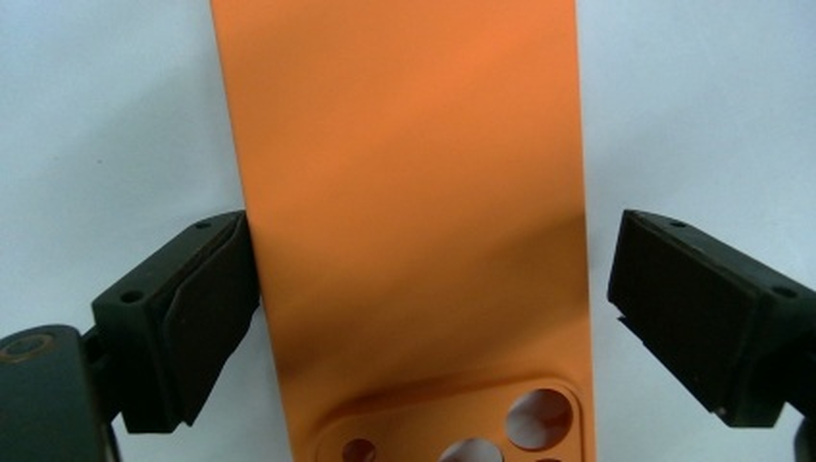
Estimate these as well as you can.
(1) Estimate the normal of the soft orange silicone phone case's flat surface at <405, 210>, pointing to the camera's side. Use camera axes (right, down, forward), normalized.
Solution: [0.12, 0.16, -0.98]
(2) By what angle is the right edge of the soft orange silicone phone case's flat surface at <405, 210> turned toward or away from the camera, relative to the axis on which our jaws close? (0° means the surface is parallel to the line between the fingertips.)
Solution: 7 degrees away
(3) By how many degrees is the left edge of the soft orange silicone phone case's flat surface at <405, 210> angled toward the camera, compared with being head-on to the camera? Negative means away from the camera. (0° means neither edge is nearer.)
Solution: 6
